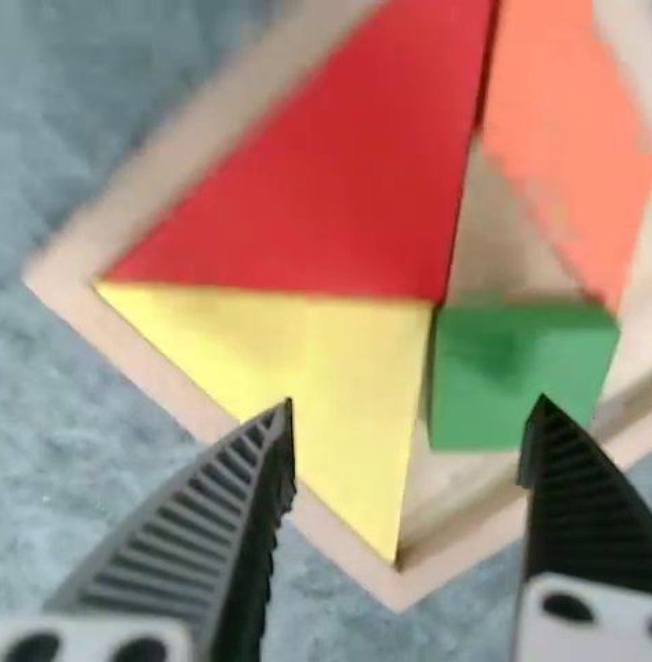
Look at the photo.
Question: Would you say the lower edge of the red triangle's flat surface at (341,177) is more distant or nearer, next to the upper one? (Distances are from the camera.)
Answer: More distant

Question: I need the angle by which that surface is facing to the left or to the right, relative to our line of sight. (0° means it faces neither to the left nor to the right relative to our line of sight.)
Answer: 1 degree left

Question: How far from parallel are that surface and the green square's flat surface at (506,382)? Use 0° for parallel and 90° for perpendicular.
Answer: 4 degrees

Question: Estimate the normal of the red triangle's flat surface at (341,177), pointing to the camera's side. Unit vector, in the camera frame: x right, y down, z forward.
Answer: [-0.04, 0.44, -0.90]

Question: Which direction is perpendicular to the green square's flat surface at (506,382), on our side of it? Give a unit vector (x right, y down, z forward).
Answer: [-0.08, 0.49, -0.87]

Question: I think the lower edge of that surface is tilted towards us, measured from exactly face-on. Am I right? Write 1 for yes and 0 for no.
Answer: 0

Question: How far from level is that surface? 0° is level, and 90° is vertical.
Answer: 4 degrees

